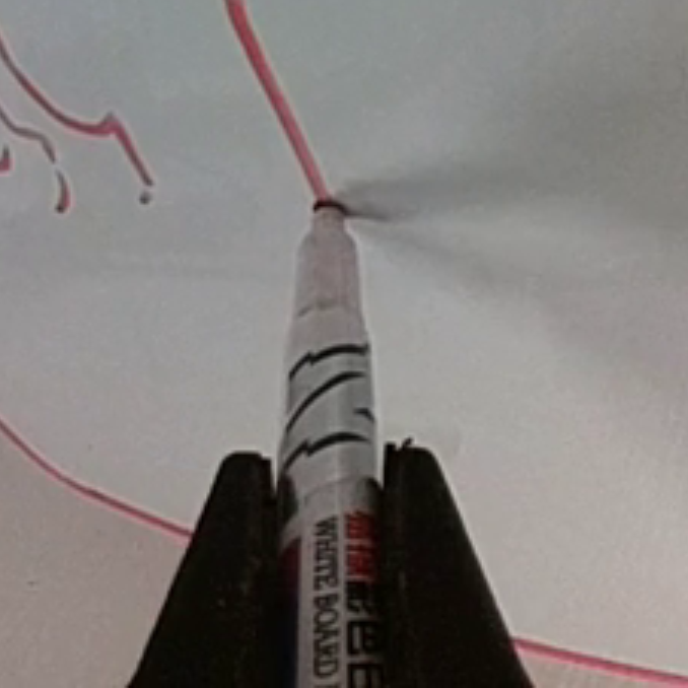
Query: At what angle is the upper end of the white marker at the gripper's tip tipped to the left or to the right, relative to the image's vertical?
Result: 1 deg to the left.
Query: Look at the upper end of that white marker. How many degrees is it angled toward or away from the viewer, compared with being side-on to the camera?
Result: 57 deg away from the viewer.
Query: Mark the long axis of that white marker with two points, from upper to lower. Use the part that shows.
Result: column 326, row 202 and column 331, row 687
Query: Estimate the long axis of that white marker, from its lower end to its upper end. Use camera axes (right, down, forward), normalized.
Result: [-0.02, -0.53, 0.85]
